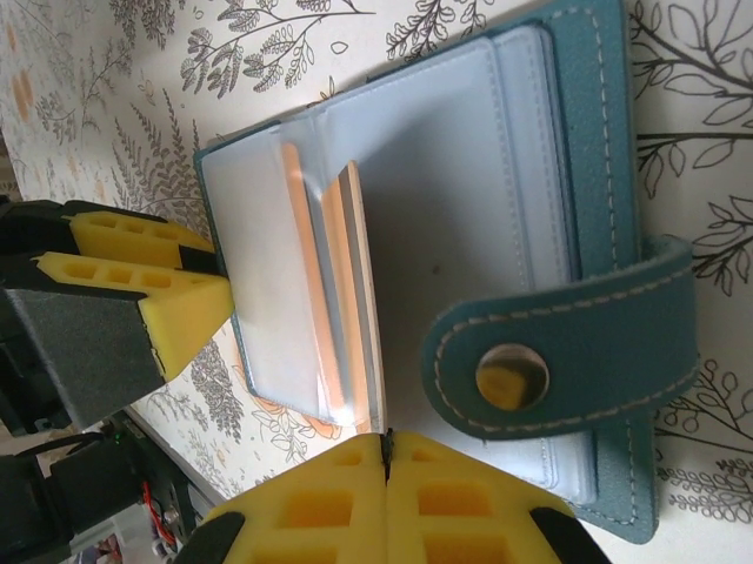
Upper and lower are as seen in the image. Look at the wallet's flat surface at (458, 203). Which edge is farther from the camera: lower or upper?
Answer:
lower
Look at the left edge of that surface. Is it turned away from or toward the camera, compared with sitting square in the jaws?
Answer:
away
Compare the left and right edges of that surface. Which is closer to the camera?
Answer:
right
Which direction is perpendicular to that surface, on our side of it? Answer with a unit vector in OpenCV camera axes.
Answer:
x=-0.67, y=0.27, z=-0.69
